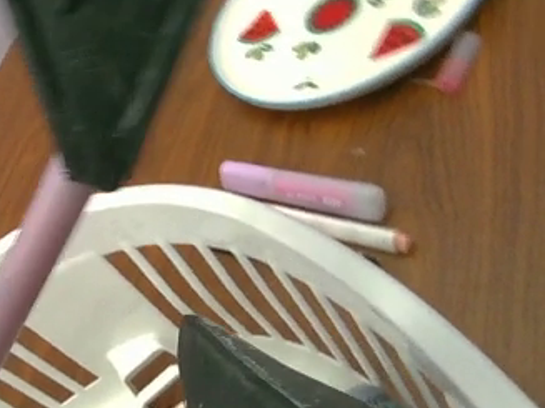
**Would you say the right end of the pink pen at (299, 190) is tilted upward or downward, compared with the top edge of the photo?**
downward

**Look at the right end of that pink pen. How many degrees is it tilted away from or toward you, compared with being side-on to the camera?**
31 deg toward me

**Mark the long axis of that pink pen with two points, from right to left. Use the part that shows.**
(387, 207) and (218, 173)

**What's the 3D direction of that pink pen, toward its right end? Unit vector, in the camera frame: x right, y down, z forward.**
x=0.82, y=0.20, z=-0.53

